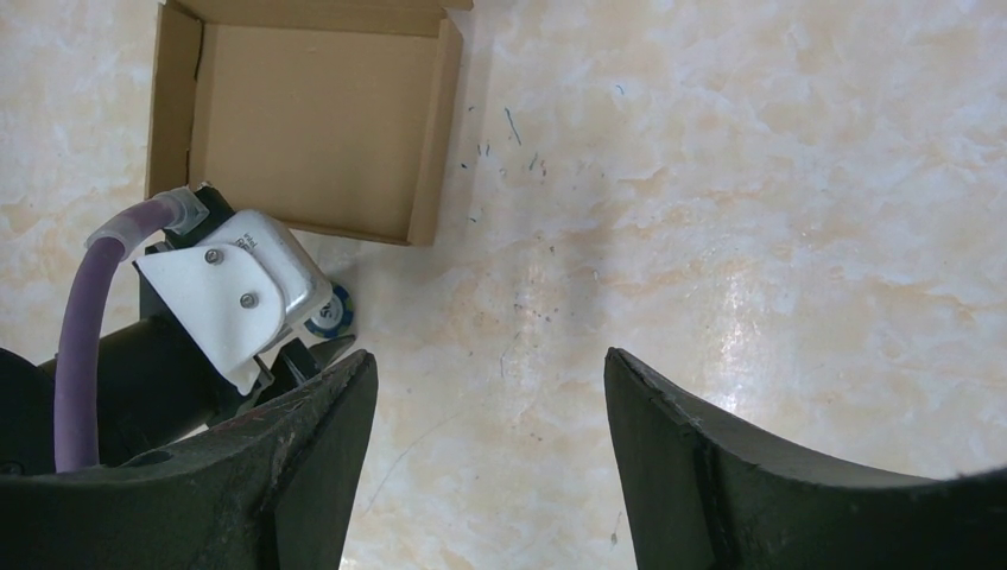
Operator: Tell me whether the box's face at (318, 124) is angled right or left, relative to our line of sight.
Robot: Left.
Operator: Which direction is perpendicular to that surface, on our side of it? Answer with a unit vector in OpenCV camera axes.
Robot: [-0.23, 0.05, -0.97]
